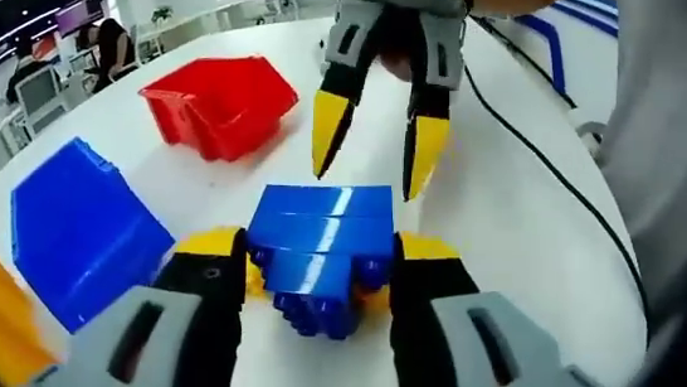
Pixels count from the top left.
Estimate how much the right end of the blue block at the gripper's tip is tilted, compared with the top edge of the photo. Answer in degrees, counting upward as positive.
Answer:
-2
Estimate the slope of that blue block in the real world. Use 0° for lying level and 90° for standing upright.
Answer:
5 deg
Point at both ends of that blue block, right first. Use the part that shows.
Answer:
(x=392, y=200) and (x=256, y=197)
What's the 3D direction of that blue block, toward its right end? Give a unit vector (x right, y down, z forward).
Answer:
(1.00, 0.02, -0.03)
